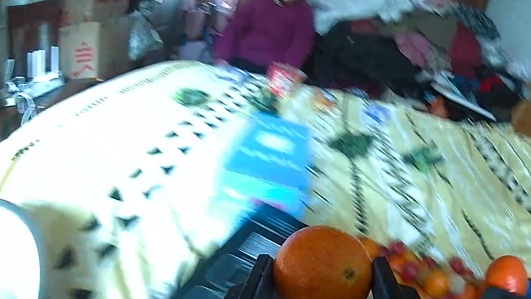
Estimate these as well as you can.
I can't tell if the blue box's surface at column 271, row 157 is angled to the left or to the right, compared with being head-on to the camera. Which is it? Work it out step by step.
Normal (right, down, forward): (0.22, -0.87, -0.44)
Result: right
